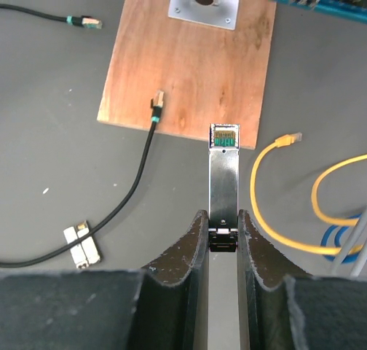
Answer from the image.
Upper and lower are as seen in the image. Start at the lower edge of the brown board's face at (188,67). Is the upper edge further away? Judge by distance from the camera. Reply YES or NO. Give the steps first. Normal (right, down, forward): (-0.05, -0.12, -0.99)
Result: YES
